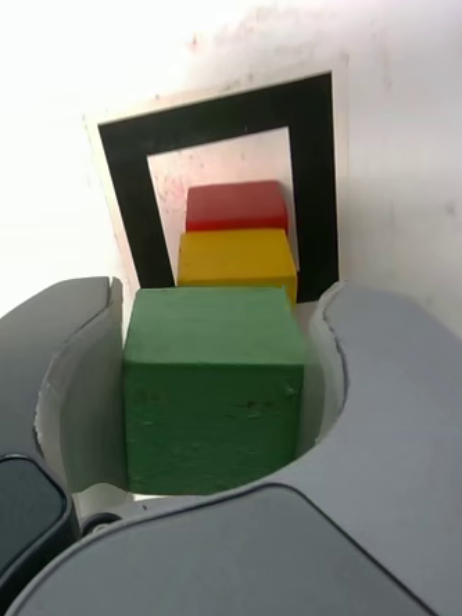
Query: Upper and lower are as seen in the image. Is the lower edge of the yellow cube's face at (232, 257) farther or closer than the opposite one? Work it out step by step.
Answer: Normal (right, down, forward): [-0.02, -0.84, -0.54]
Result: Closer.
